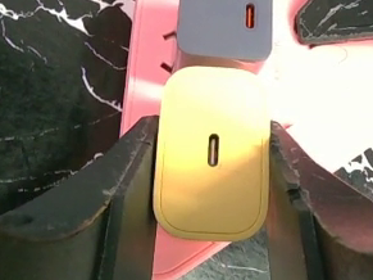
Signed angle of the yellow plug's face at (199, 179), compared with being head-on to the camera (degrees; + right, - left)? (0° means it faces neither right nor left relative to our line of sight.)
0
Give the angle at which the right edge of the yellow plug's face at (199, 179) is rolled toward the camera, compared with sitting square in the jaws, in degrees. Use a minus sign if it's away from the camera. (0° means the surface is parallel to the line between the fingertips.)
-2
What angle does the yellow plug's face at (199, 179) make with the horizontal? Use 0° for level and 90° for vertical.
24 deg
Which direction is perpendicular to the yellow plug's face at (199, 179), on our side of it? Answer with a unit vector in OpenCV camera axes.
x=-0.02, y=-0.21, z=-0.98
